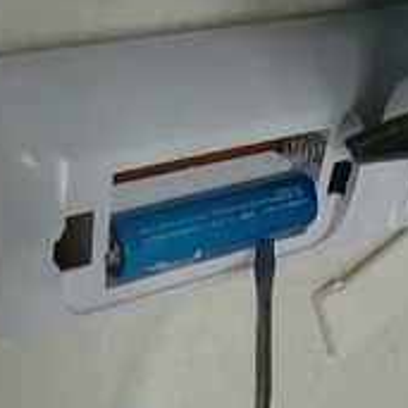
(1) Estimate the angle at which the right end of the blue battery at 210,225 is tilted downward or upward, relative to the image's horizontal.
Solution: up by 13 deg
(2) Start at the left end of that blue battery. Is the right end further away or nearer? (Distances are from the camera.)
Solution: further away
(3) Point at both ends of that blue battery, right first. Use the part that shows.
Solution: 319,200 and 101,250
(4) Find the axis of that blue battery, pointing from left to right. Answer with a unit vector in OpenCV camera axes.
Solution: (0.81, -0.17, 0.56)
